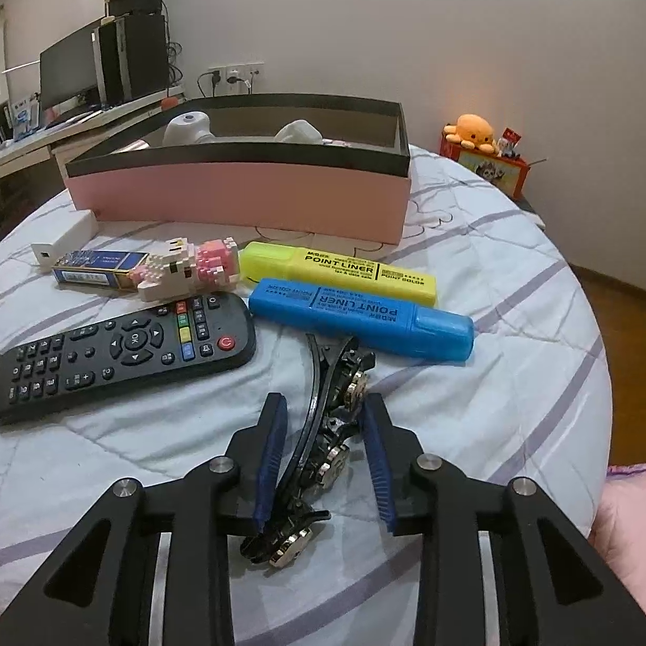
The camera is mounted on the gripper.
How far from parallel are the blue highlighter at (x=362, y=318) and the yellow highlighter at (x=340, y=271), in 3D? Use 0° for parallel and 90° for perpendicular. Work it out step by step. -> Ends: right (x=473, y=348); left (x=250, y=290)
Axis, left to right (right, down, forward): (0.95, 0.25, -0.21)
Other ends: right (x=441, y=290); left (x=238, y=256)
Other axis, left to right: (0.98, 0.18, -0.11)
Result: 7°
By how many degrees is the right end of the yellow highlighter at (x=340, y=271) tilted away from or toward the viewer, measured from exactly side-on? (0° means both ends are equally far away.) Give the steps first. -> Ends: right (x=441, y=290); left (x=238, y=256)
Axis, left to right (right, down, forward): (0.98, 0.18, -0.11)
Result: Toward by 5°
